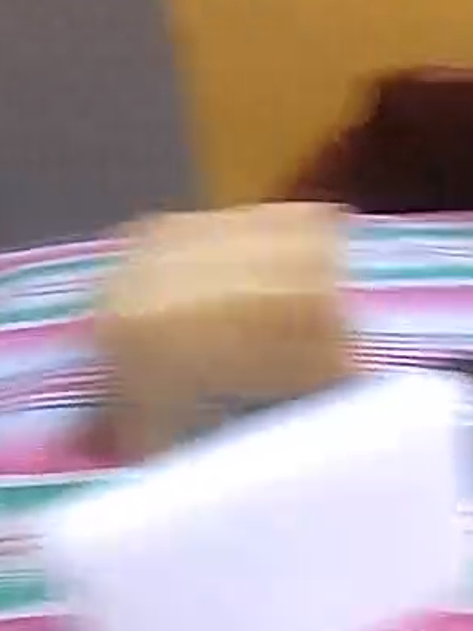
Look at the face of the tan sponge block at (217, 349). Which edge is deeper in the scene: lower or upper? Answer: Lower
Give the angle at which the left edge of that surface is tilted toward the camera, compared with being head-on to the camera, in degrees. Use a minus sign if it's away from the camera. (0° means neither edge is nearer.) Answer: 6
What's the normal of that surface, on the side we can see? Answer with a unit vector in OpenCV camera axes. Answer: x=0.11, y=0.38, z=-0.92
